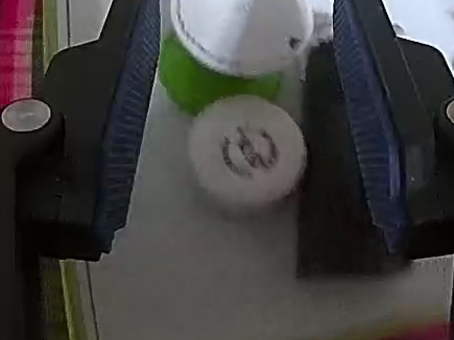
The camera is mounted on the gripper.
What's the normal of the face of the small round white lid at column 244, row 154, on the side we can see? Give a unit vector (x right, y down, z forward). [0.09, -0.27, -0.96]
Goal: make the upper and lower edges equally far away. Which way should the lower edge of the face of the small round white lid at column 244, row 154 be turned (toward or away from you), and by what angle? Turn it 17 degrees away from me
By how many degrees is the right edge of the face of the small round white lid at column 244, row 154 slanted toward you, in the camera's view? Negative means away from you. -7
